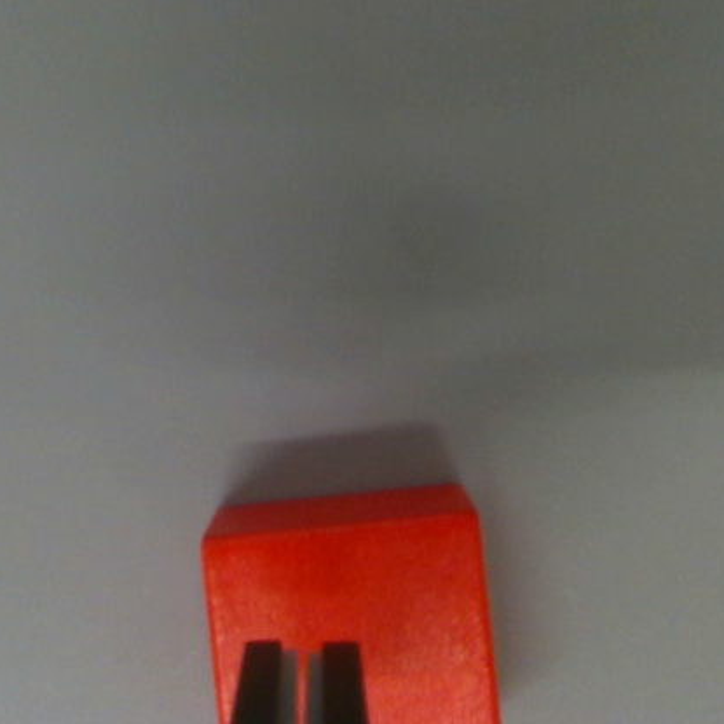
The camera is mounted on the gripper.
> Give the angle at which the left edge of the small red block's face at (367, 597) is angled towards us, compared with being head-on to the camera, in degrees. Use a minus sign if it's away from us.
3
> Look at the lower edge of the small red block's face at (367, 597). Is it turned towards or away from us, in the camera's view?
Away
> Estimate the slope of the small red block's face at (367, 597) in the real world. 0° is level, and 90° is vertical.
2 degrees
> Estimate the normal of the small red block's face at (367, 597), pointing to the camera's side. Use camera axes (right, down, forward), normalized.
[0.04, 0.07, -1.00]
